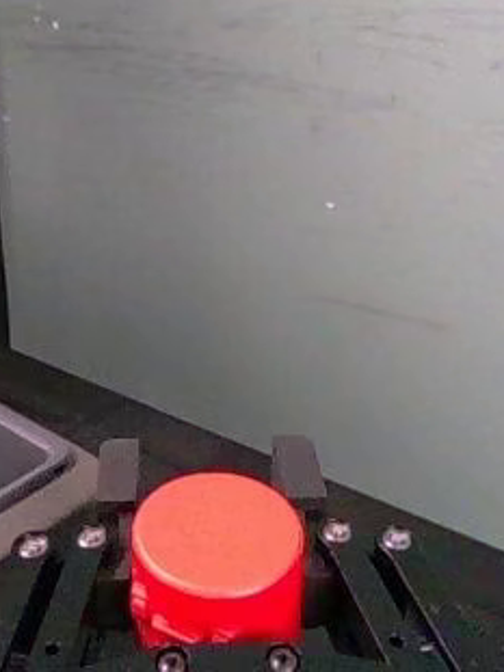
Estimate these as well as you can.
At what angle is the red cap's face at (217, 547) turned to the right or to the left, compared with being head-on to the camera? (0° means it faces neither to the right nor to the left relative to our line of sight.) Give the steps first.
Normal (right, down, forward): (0.00, -0.88, -0.47)
Result: 1° left

